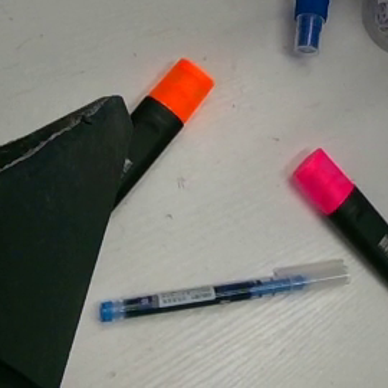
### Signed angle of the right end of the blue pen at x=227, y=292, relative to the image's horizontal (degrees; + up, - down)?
10

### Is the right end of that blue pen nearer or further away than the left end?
Further away.

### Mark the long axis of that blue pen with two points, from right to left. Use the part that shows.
x=347, y=271 and x=99, y=314

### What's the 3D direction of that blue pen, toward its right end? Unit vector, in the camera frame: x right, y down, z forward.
[0.95, -0.06, 0.31]

